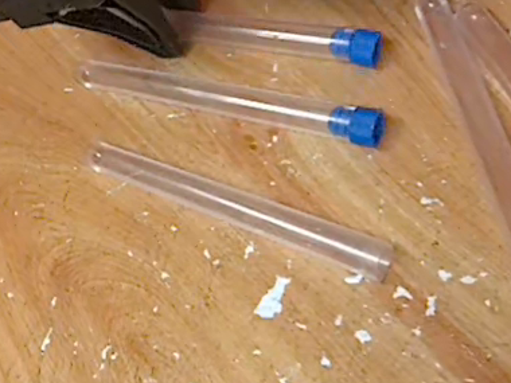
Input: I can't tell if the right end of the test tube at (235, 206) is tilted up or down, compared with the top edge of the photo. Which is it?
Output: Down
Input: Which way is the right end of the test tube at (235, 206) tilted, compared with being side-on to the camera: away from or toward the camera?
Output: Toward
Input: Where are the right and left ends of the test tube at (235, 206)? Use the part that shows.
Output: (391, 264) and (92, 153)
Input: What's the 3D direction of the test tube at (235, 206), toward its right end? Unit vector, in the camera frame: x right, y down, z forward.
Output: (0.84, 0.28, -0.47)
